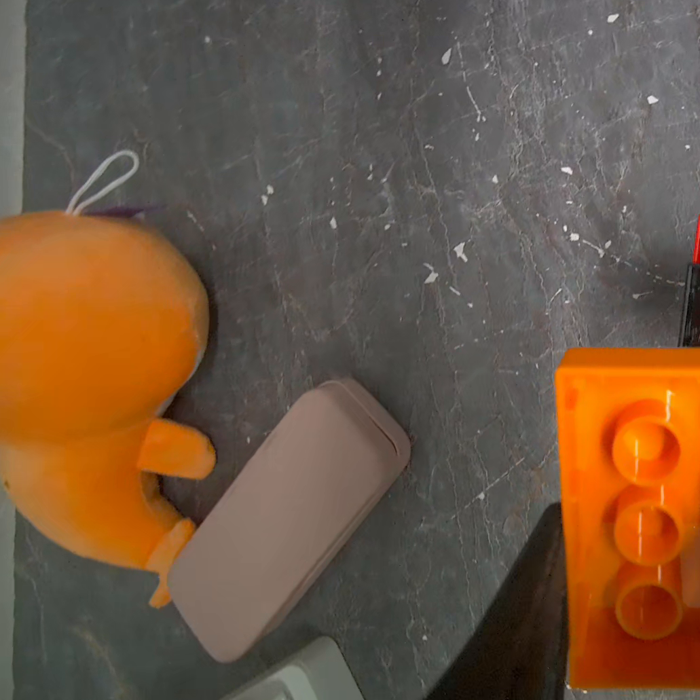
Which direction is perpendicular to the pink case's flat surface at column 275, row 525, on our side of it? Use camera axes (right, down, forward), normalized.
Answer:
(-0.64, 0.13, -0.75)
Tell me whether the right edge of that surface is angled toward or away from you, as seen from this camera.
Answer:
toward
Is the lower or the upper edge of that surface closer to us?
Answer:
upper
